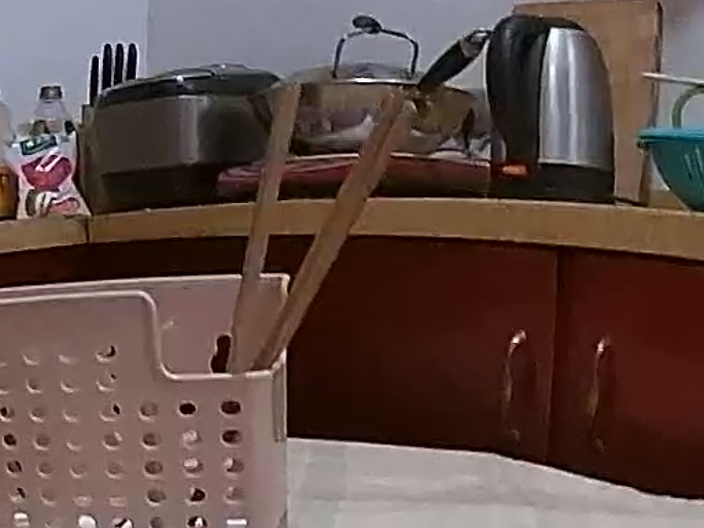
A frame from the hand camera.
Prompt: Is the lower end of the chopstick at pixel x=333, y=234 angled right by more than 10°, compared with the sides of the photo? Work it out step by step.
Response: Ends: lower x=259, y=377; upper x=410, y=93
Result: No

